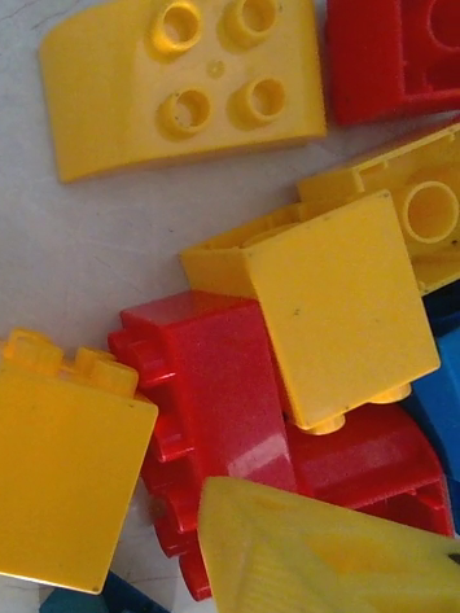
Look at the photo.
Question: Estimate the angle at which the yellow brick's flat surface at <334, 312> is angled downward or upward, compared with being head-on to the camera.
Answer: Downward by 6 deg

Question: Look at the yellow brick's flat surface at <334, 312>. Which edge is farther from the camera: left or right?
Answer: The right edge

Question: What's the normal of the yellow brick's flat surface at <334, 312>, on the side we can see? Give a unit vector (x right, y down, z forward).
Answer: x=0.46, y=0.08, z=-0.89

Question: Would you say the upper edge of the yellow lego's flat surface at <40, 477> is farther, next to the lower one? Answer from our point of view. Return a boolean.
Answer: False

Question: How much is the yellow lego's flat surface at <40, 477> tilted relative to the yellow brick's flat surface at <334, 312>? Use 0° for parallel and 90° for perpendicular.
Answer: 0 deg

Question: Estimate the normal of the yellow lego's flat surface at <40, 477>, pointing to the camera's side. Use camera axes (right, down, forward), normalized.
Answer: x=0.46, y=0.07, z=-0.88

